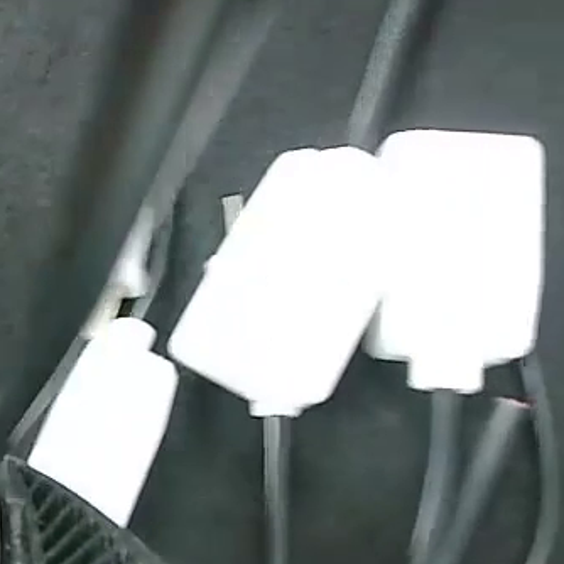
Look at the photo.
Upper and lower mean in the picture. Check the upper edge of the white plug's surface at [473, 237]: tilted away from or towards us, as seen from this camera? Away.
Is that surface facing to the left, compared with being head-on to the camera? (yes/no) No.
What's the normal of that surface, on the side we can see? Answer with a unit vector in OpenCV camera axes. (0.20, -0.28, -0.94)
